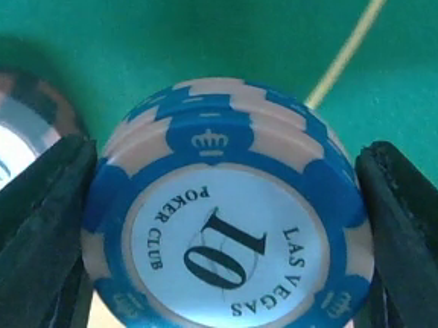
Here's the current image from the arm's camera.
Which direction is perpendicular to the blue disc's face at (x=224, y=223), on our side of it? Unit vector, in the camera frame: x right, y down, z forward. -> (-0.11, 0.50, -0.86)
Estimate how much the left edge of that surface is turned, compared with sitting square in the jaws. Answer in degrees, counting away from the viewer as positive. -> 5
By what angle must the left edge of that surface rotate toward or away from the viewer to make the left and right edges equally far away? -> turn it 7 degrees toward the viewer
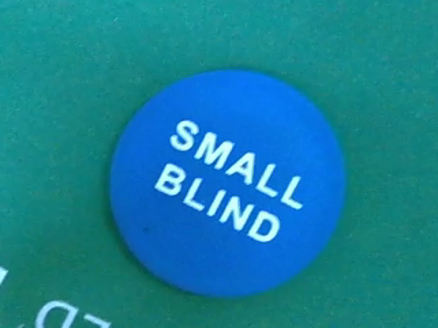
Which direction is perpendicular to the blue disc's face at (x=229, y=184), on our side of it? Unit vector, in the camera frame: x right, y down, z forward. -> (0.14, -0.02, -0.99)
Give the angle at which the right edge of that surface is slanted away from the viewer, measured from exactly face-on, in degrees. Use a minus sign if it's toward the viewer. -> 9
